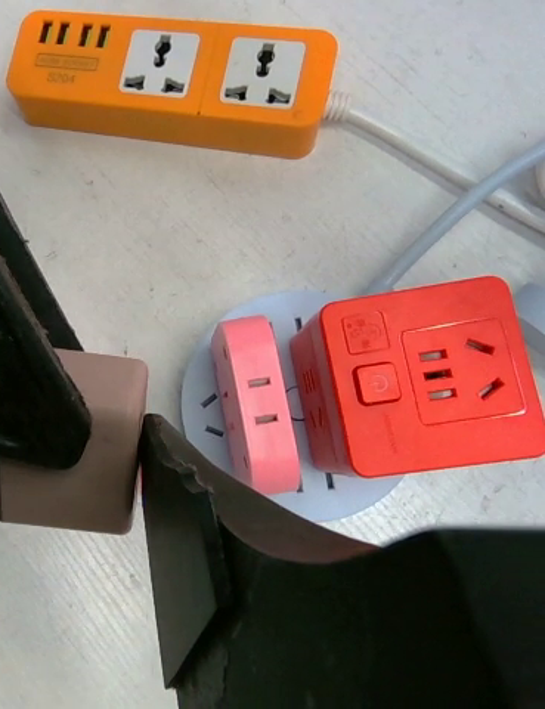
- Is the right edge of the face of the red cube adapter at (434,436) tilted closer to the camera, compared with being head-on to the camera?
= No
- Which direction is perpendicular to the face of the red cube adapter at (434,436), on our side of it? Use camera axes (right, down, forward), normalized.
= [0.12, -0.17, -0.98]
